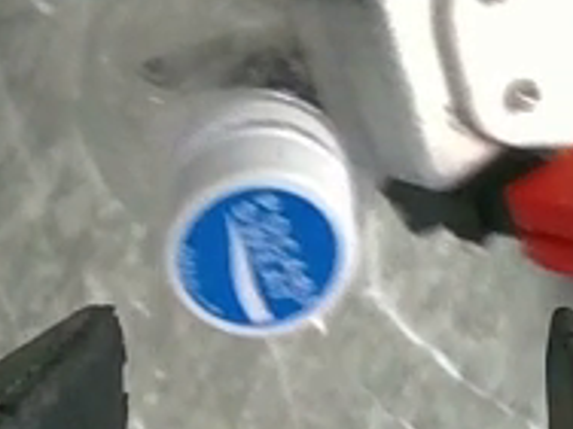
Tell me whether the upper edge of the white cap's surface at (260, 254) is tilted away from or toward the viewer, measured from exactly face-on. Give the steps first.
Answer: Normal (right, down, forward): x=0.05, y=0.25, z=-0.97
Result: Toward.
